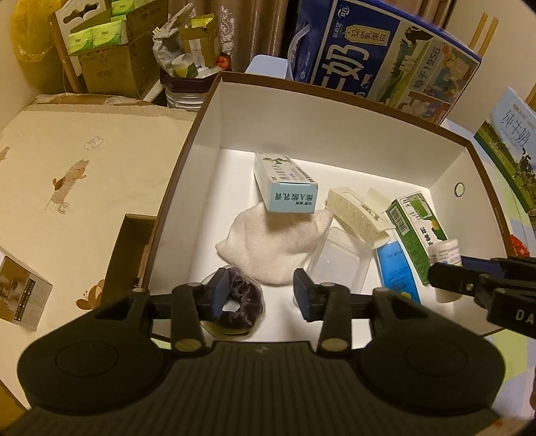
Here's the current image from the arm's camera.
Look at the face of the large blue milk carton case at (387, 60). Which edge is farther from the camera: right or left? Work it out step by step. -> Normal (right, down, forward): (0.13, 0.88, -0.46)
Result: Right
